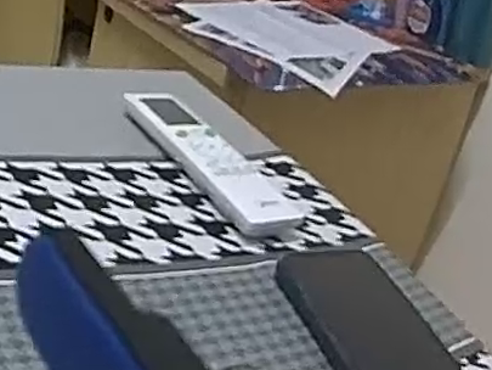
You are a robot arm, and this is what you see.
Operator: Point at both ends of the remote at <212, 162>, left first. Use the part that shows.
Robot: <131, 89> and <290, 237>
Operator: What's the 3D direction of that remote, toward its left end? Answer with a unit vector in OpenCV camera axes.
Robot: x=-0.58, y=-0.50, z=0.64
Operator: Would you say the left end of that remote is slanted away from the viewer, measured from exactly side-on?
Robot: Yes.
